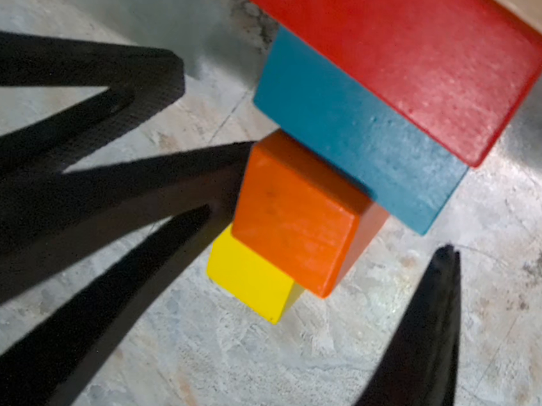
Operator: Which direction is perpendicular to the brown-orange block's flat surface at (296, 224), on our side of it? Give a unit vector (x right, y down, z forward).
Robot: [-0.62, 0.50, -0.61]
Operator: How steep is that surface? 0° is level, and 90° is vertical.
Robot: 2°
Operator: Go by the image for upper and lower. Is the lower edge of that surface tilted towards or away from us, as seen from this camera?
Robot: away from us
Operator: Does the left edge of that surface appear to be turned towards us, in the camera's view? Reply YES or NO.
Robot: NO
